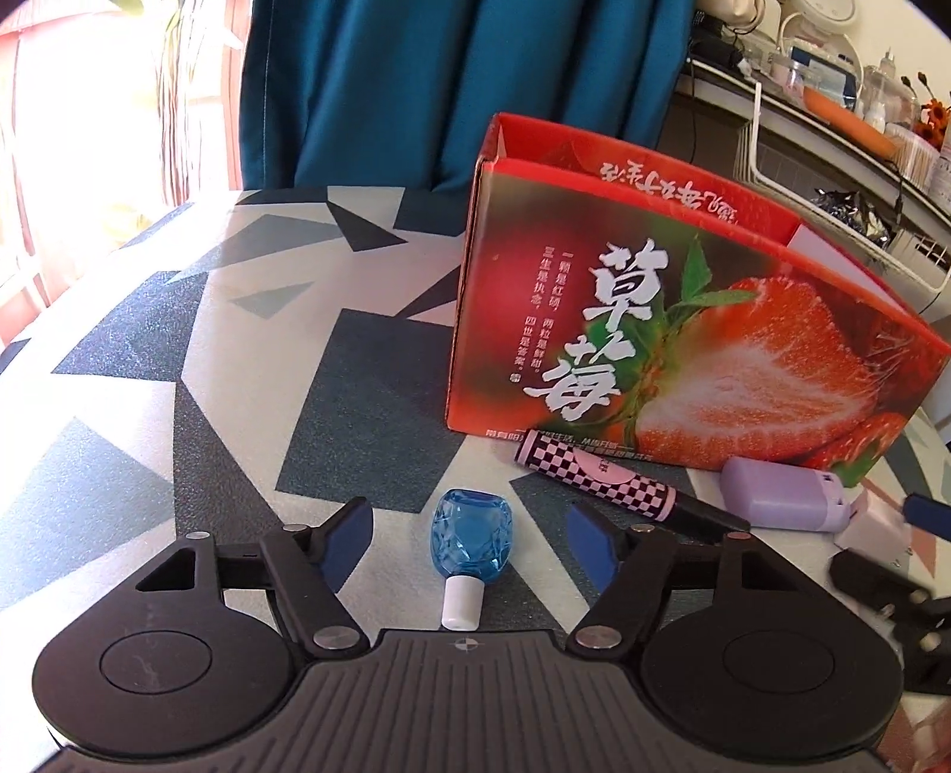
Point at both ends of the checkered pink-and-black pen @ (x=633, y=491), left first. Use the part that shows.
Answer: (x=520, y=443) and (x=745, y=537)
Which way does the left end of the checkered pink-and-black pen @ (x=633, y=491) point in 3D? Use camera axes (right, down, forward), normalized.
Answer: [-0.91, -0.37, 0.20]
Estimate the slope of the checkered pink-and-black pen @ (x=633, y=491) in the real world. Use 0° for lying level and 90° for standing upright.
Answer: 0 degrees.
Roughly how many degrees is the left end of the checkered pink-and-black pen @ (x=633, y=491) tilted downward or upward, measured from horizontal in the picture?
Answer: Upward by 23 degrees.
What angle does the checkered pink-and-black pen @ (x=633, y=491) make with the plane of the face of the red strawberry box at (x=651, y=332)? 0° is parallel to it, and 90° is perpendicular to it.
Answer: 19 degrees.
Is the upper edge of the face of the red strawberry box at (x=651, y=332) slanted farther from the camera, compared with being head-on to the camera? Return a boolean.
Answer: False
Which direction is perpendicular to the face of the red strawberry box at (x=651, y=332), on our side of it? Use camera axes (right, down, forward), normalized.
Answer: [-0.07, 0.62, -0.78]
